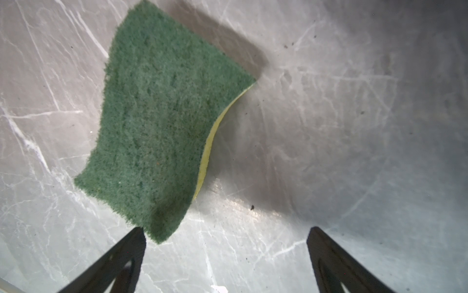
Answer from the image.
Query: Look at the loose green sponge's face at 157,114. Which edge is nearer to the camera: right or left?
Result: The right edge
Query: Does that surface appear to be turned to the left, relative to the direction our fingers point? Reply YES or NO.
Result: YES
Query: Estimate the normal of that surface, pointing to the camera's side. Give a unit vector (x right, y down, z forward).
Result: x=-0.15, y=0.20, z=-0.97
